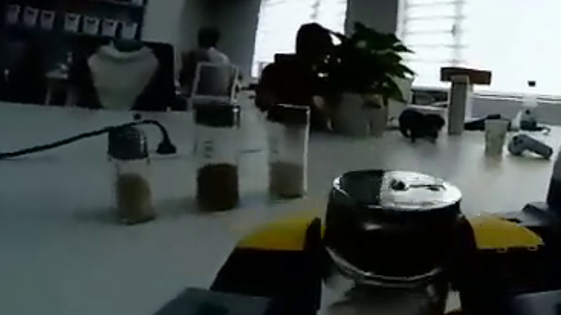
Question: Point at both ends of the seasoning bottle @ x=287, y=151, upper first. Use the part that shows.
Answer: x=288, y=105 and x=288, y=197

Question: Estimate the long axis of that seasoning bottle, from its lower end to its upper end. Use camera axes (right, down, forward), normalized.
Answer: (0.01, -0.97, -0.24)

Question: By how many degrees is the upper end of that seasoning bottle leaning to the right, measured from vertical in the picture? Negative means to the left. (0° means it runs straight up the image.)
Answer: 0

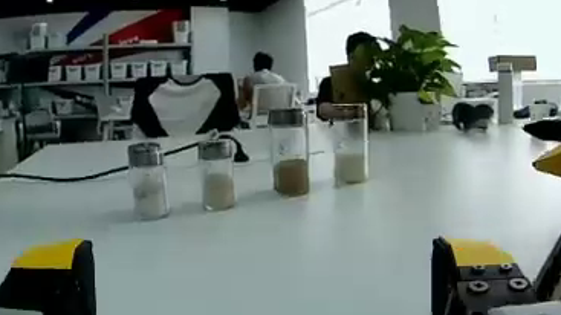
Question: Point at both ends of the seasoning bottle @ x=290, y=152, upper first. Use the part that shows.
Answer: x=286, y=108 and x=293, y=195

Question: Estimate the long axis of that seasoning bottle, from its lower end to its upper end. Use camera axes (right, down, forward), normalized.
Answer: (-0.08, -0.98, -0.18)

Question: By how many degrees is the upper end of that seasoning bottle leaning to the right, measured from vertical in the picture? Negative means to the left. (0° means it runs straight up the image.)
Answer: -4

